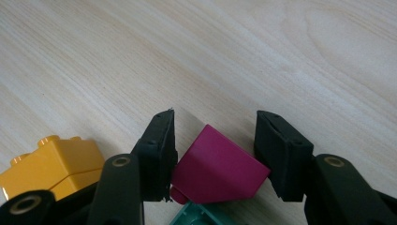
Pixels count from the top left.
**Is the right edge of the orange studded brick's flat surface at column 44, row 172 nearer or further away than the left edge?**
nearer

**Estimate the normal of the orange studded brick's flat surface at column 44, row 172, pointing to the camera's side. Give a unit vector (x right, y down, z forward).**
x=-0.13, y=-0.16, z=-0.98

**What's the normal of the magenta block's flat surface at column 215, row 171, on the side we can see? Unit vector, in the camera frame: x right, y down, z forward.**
x=-0.09, y=-0.08, z=-0.99

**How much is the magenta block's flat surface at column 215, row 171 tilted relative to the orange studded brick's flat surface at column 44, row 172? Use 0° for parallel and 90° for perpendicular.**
5°

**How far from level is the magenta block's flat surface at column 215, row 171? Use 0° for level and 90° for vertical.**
4°

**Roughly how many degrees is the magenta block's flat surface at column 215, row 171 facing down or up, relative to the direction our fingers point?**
up by 23°

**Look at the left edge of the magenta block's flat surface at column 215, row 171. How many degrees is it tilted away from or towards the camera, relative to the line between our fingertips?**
away from the camera by 6°

